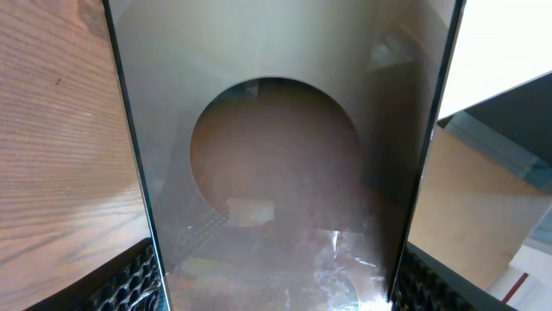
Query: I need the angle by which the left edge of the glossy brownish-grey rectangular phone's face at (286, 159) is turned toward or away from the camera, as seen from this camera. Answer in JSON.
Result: {"direction": "away", "degrees": 1}
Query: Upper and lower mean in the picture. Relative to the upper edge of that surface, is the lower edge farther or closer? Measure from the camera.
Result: farther
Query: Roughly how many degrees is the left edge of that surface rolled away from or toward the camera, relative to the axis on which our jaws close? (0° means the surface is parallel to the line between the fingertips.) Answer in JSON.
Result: {"direction": "away", "degrees": 2}
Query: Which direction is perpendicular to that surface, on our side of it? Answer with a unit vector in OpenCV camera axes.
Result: [-0.05, 0.37, -0.93]
